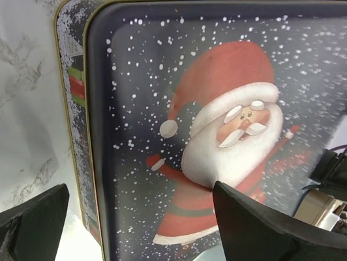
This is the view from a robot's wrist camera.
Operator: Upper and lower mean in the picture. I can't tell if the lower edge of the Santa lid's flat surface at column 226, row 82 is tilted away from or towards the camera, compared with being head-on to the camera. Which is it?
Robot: away from the camera
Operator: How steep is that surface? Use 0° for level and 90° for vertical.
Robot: 14 degrees
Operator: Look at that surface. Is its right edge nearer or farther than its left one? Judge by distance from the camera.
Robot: farther
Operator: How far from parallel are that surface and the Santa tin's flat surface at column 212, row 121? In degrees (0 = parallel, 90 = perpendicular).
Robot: 1 degree
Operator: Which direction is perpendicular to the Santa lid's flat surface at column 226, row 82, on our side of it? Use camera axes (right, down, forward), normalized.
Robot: x=0.51, y=0.41, z=-0.75
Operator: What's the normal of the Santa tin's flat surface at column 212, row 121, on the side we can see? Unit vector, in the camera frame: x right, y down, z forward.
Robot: x=0.51, y=0.43, z=-0.75
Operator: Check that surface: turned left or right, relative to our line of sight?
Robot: right
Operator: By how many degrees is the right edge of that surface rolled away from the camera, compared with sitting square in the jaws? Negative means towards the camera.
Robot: 25
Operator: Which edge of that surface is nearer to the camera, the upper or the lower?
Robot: the upper edge
